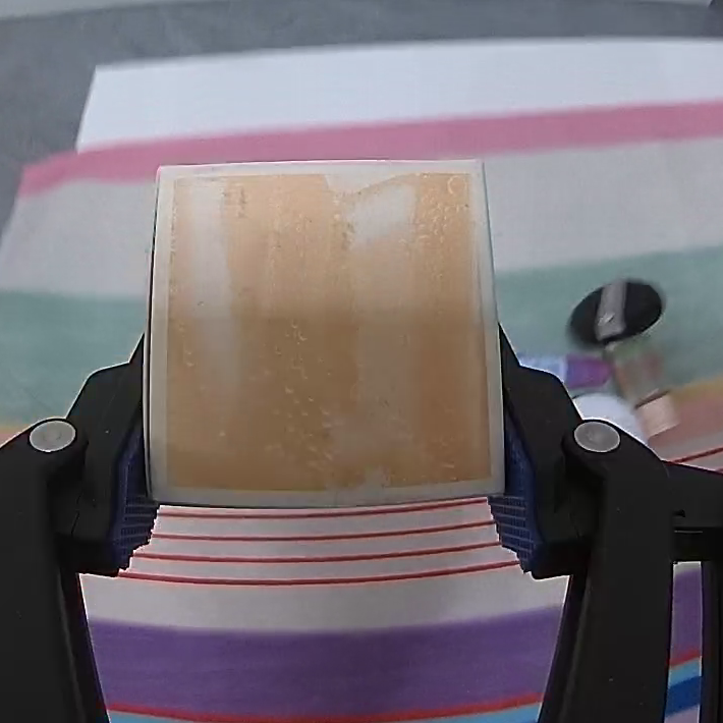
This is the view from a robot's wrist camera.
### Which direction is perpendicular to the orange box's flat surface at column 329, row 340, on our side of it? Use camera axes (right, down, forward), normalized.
(0.04, -0.01, -1.00)

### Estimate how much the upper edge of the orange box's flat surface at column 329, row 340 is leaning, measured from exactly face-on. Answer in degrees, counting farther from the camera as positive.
2

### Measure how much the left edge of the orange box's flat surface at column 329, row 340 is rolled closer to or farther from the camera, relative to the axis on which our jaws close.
2° farther

